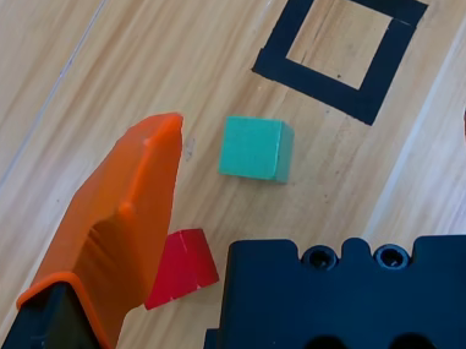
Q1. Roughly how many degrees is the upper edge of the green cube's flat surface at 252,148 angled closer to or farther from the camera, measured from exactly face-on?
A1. 7° farther

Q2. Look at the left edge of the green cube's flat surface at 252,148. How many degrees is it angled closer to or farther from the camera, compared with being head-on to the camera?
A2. 17° farther

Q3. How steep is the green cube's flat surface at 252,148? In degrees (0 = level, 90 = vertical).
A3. 0°

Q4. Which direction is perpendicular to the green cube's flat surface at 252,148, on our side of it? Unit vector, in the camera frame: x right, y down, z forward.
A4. (-0.32, -0.07, -0.94)

